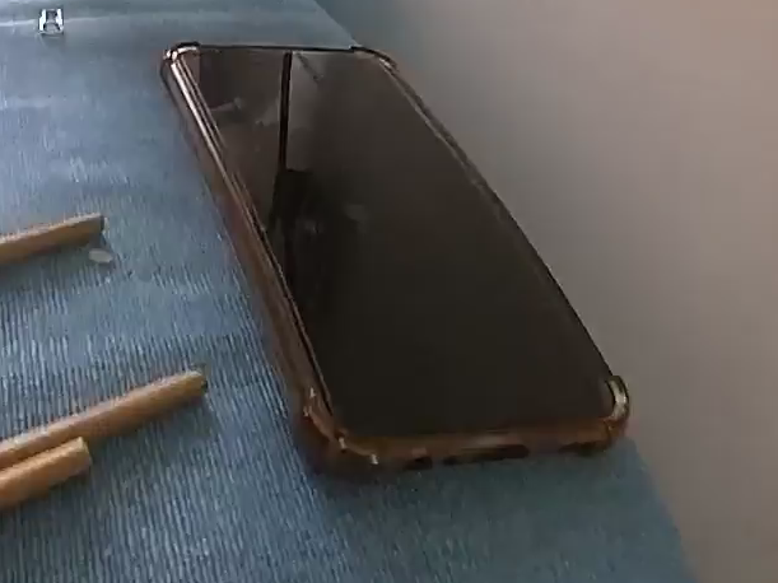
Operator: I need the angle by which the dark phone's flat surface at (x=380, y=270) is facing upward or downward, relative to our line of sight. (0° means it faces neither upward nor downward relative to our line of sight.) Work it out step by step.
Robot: Normal (right, down, forward): (0.26, -0.72, -0.64)
Result: upward by 50 degrees
